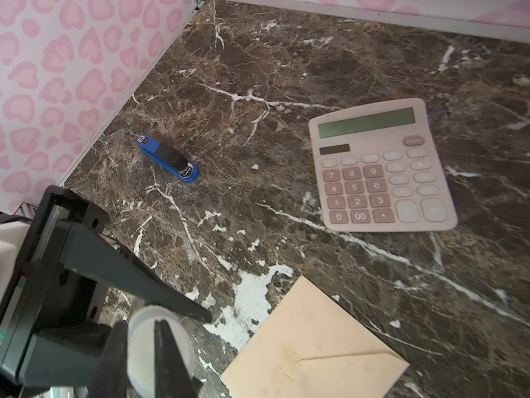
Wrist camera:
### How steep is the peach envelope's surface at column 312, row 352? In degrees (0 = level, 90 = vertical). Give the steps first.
Normal (right, down, forward): x=-0.20, y=-0.35, z=-0.91
Up: x=-0.18, y=-0.33, z=-0.93
Result: 2°

